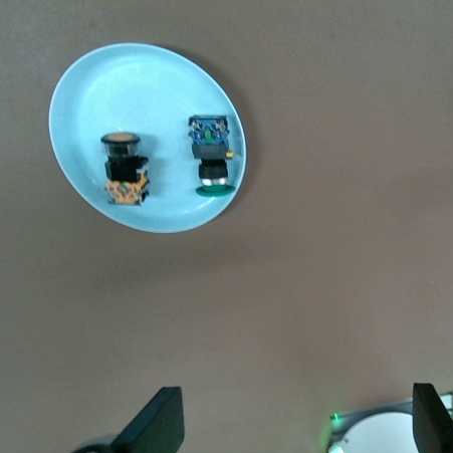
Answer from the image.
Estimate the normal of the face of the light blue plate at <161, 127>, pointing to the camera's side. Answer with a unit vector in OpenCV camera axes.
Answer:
x=-0.14, y=0.41, z=-0.90
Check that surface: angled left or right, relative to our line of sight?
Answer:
Left.
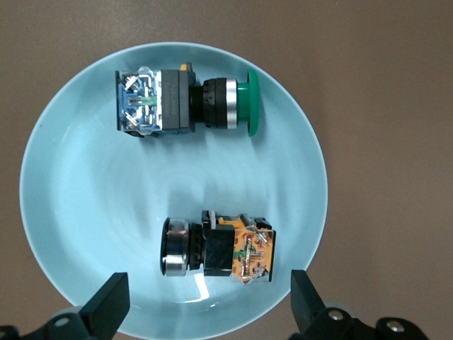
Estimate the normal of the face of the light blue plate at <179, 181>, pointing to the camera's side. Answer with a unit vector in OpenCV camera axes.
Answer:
x=0.05, y=0.11, z=-0.99
